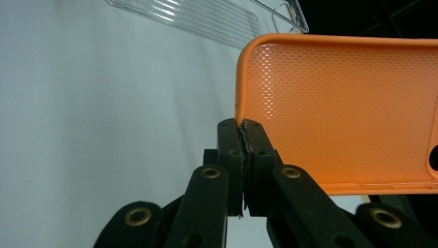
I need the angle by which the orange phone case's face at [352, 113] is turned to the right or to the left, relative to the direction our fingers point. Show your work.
Normal (right, down, forward): x=0.05, y=0.23, z=-0.97
Fingers: x=-0.01, y=-0.30, z=0.96
Result: 3 degrees right

